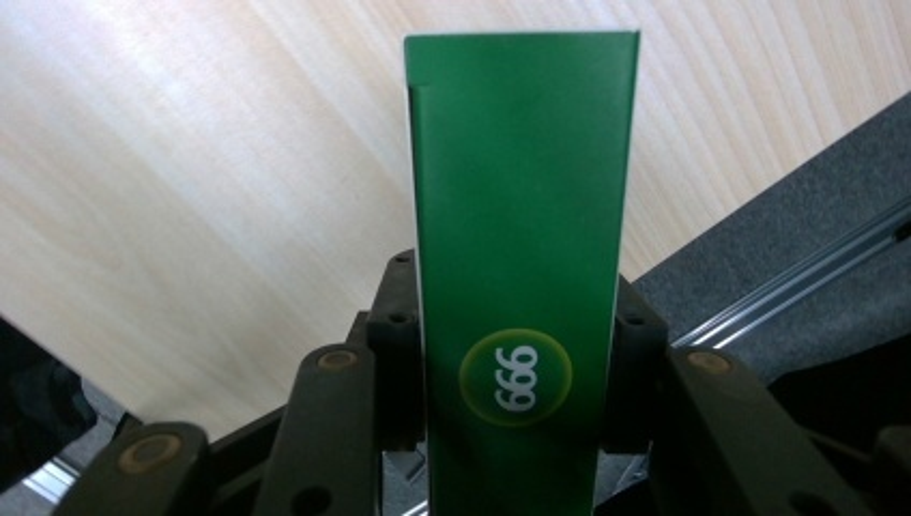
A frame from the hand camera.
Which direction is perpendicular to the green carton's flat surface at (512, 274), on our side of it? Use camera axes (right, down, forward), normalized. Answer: x=-0.01, y=0.34, z=-0.94
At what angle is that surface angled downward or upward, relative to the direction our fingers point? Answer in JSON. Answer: {"direction": "down", "degrees": 2}
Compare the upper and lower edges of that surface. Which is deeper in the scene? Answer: Lower.
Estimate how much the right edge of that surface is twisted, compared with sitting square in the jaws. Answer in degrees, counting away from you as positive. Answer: -1
